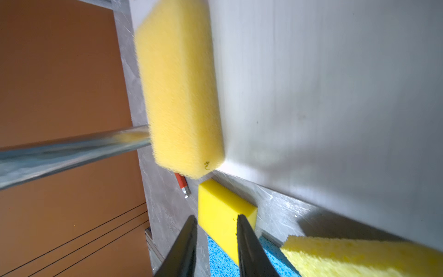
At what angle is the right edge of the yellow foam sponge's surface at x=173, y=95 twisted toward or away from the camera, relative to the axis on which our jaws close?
43 degrees toward
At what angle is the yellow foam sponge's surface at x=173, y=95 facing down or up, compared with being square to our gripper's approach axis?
11 degrees up
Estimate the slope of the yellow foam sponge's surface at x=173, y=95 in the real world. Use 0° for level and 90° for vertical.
2 degrees
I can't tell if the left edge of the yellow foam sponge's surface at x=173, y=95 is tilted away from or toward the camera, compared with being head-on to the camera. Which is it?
away
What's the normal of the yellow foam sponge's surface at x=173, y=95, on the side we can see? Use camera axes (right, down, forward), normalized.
x=-0.65, y=0.22, z=-0.73
